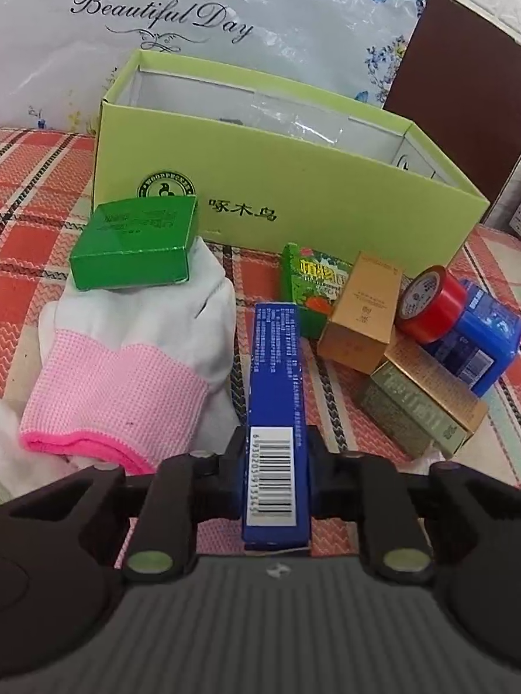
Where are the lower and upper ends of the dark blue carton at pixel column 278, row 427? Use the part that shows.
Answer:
column 278, row 551 and column 277, row 302
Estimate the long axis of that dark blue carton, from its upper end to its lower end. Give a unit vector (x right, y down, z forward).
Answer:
[-0.03, 0.60, -0.80]
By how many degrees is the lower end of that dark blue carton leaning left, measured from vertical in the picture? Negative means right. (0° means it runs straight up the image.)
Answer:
0
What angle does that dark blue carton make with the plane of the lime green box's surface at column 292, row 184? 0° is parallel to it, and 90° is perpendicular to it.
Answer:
73°
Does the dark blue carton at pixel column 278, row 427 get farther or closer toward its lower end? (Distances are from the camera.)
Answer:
Closer
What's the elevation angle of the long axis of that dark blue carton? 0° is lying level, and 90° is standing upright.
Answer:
11°
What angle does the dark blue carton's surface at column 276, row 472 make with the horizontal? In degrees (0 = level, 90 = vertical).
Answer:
24°
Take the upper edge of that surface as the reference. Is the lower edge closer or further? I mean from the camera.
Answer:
Closer
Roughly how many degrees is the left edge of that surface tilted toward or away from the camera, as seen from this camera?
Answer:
Away by 3°
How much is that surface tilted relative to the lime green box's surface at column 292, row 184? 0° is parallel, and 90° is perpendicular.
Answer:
74°
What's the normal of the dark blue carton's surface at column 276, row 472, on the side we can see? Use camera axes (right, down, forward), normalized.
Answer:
[-0.07, -0.81, -0.58]
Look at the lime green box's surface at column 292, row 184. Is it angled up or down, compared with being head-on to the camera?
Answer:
Down
